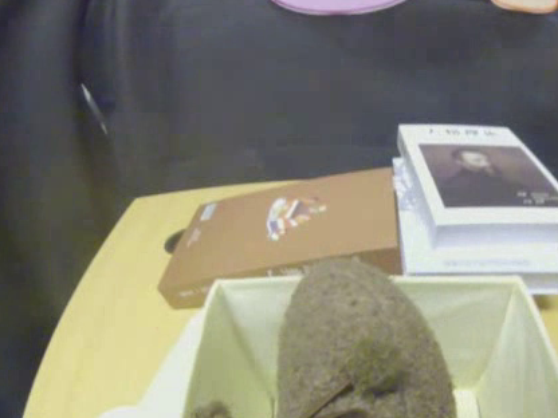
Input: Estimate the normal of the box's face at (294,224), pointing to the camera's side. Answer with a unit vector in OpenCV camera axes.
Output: (-0.29, -0.82, -0.49)
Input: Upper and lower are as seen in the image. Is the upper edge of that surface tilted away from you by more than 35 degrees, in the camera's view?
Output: yes
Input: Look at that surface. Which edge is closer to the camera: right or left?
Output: right
